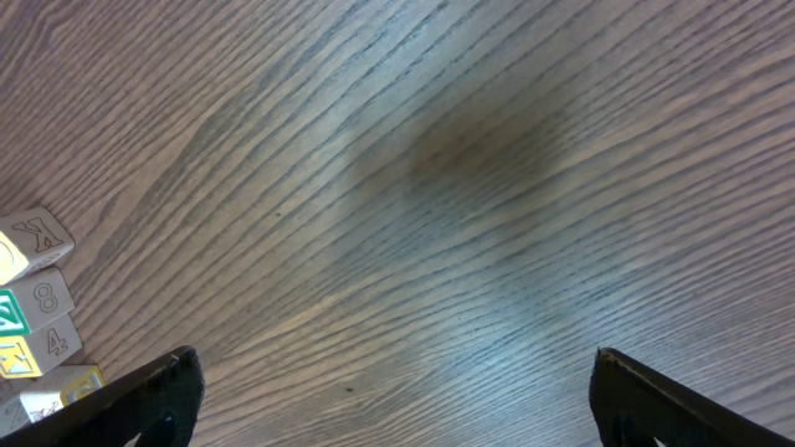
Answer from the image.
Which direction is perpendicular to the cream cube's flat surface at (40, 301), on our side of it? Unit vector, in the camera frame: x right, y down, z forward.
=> (0.97, -0.10, -0.21)
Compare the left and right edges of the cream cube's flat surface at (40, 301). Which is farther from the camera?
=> Right
